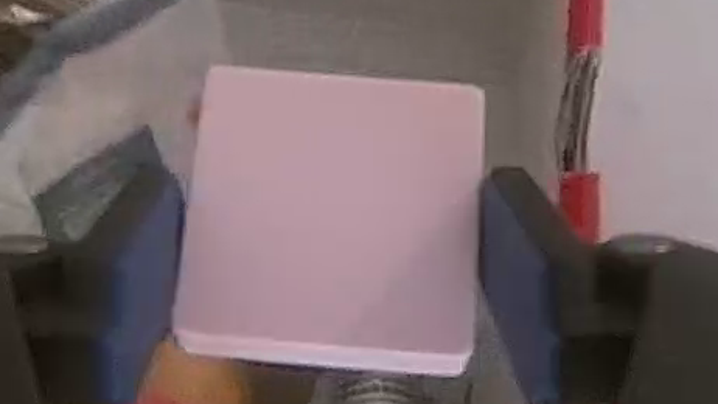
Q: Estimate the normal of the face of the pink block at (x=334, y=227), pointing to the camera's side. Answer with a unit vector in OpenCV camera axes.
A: x=0.04, y=-0.35, z=-0.93
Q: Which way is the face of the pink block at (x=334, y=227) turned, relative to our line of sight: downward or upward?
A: up
